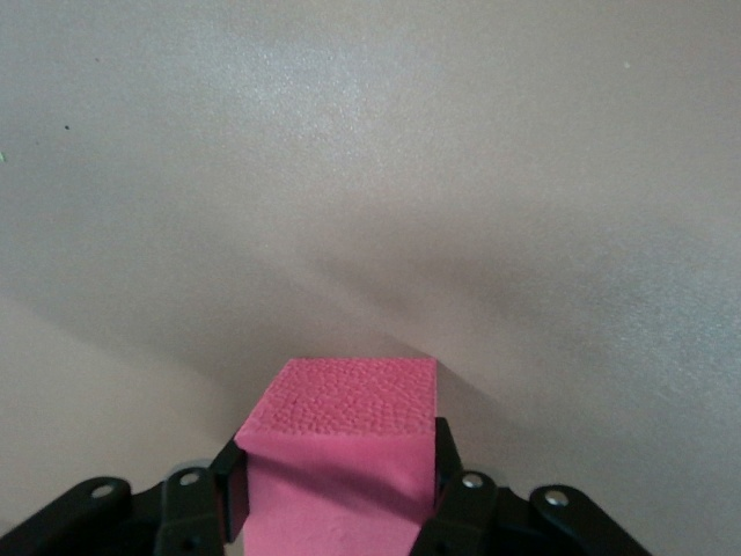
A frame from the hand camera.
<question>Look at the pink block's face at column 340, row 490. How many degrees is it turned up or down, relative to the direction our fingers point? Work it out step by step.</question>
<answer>Normal (right, down, forward): x=-0.07, y=0.17, z=-0.98
Fingers: x=0.01, y=-0.08, z=1.00
Result: 5° down</answer>
